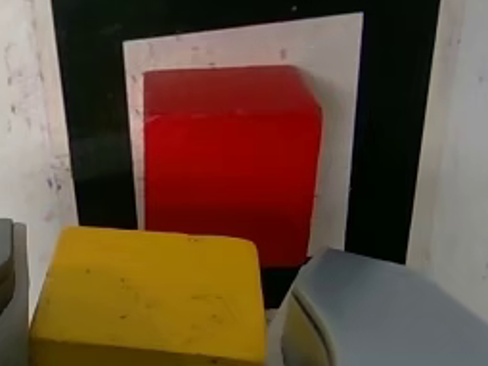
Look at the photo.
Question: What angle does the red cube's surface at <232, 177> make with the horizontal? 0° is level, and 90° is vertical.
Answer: 3°

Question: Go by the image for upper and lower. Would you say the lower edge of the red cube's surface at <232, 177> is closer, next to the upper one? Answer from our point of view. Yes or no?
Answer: no

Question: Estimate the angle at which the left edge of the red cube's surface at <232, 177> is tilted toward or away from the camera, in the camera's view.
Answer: 6° toward the camera

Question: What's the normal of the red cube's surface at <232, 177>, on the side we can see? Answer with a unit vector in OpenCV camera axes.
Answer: [0.11, 0.35, -0.93]

